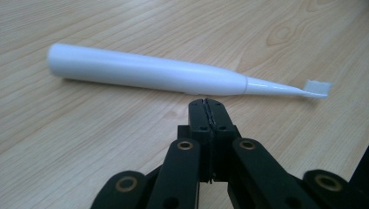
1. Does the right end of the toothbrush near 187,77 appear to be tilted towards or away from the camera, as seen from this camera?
Away.
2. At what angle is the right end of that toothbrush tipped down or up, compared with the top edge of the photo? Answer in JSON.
{"direction": "down", "degrees": 7}
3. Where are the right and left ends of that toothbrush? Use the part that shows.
328,96 and 48,60
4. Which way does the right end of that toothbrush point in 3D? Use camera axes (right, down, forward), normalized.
(0.98, 0.10, 0.17)
